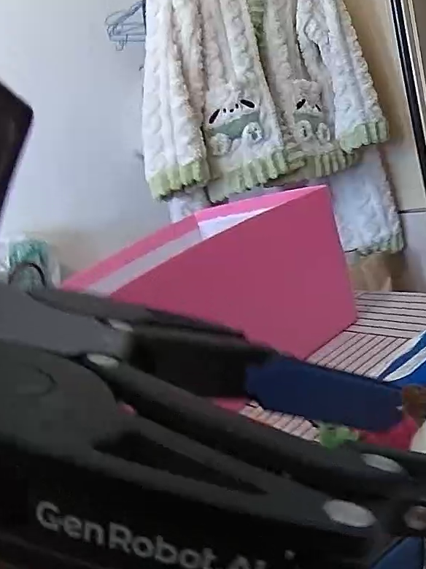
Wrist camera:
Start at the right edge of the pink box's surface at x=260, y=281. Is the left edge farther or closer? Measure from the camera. Closer
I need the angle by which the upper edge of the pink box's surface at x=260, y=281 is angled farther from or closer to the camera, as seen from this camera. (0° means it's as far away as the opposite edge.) 0 degrees
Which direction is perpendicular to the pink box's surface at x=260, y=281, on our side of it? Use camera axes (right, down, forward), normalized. (0.53, -0.01, -0.85)
